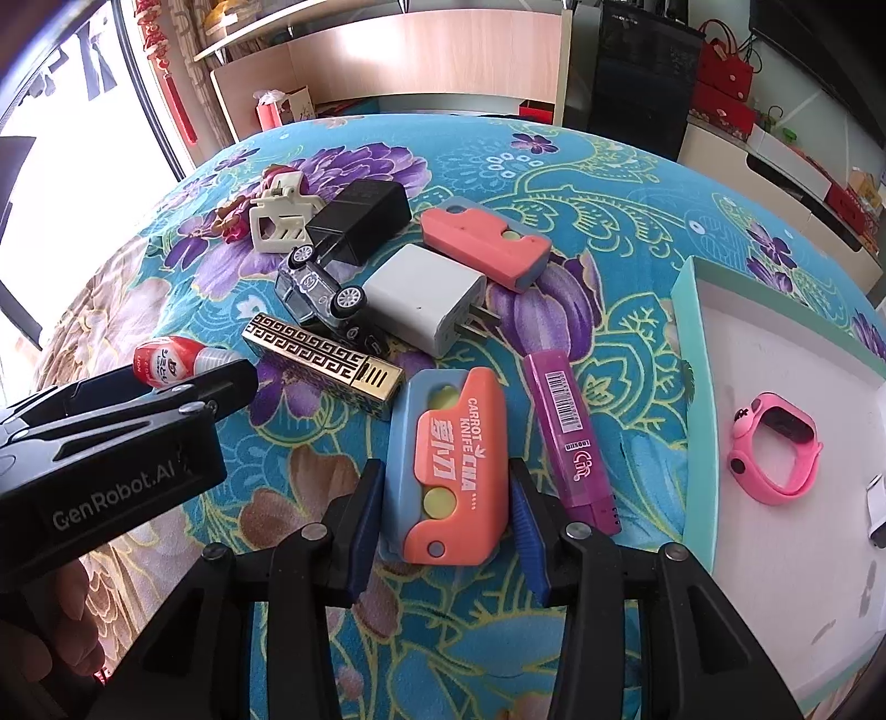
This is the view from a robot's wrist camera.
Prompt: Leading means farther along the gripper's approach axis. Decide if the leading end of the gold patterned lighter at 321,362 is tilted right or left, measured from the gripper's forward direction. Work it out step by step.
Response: Ends: left 246,325; right 398,397
Axis, right to left (right, down, forward): [-0.90, -0.37, 0.22]
Fingers: [-0.01, -0.20, 0.98]
Result: Left

